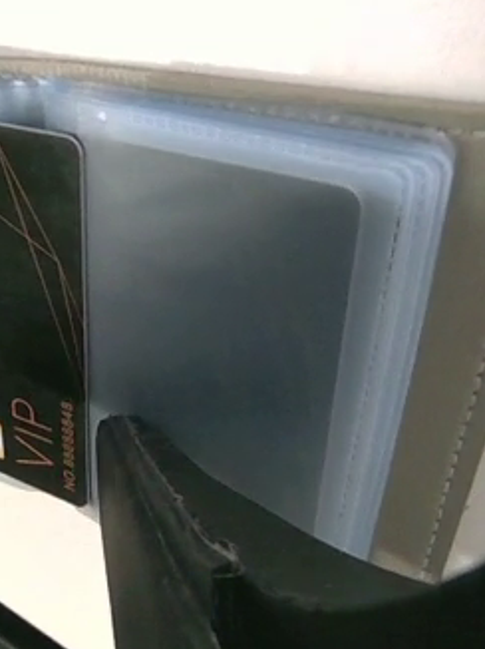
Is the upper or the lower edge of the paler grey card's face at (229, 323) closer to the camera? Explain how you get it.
Normal (right, down, forward): [-0.36, 0.45, -0.82]
Result: Upper

